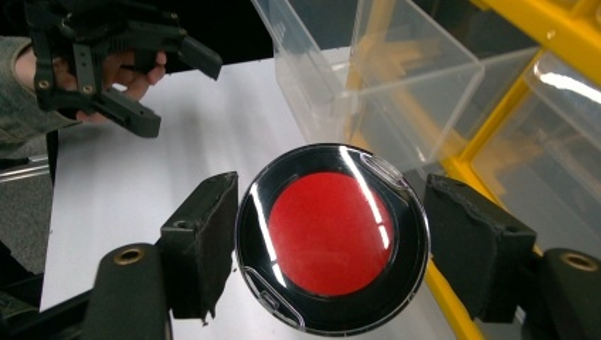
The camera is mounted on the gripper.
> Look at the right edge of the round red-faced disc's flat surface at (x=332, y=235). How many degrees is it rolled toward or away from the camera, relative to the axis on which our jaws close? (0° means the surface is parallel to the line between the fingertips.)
1 degree toward
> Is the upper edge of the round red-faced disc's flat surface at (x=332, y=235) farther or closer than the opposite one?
Farther
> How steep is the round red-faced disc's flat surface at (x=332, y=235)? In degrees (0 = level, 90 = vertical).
14 degrees
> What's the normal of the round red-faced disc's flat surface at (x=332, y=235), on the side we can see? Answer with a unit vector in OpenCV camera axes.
[-0.01, -0.37, -0.93]
